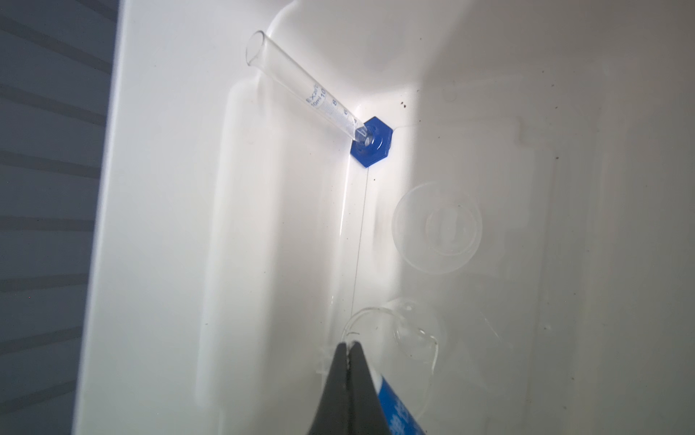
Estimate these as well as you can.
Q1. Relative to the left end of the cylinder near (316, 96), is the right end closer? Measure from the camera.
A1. No

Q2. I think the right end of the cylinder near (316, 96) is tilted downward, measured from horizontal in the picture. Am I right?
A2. Yes

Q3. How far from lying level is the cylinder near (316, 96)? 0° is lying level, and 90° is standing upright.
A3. 88°

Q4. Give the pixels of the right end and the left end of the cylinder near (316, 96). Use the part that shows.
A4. (371, 142) and (248, 41)

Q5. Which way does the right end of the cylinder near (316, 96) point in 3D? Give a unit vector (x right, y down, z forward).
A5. (0.53, 0.10, 0.84)

